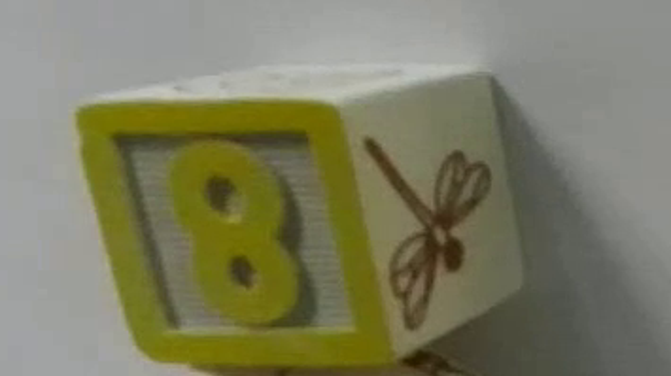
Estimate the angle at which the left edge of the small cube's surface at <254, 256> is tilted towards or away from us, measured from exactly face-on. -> 34° away.
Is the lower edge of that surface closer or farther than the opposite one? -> Farther.
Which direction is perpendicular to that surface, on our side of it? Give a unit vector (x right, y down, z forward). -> [-0.51, 0.21, -0.83]
